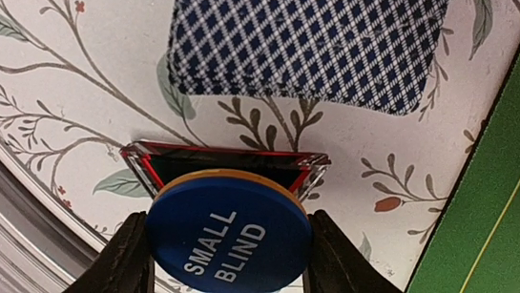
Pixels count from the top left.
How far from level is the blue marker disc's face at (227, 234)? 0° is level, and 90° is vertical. 4°
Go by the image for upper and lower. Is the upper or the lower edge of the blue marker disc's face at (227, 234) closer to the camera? the upper edge
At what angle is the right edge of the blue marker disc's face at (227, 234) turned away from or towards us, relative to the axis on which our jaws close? towards us by 6°
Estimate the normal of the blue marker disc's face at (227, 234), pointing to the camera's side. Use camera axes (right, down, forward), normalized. (0.00, 0.41, -0.91)
